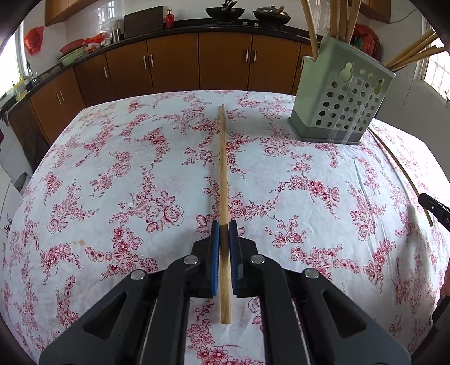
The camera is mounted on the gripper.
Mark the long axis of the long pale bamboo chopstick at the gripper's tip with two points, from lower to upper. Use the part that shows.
[226, 324] and [222, 104]
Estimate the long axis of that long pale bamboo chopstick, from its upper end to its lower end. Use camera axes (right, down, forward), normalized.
x=0.02, y=0.79, z=-0.62
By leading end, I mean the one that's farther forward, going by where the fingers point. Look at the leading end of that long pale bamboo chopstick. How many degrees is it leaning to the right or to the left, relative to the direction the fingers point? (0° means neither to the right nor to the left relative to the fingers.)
To the left by 1°
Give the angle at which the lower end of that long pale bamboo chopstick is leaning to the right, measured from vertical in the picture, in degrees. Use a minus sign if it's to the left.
1
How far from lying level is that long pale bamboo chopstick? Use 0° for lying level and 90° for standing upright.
0°
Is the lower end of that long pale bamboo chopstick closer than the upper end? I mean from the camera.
Yes
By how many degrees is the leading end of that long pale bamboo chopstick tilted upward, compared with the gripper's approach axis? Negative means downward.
37
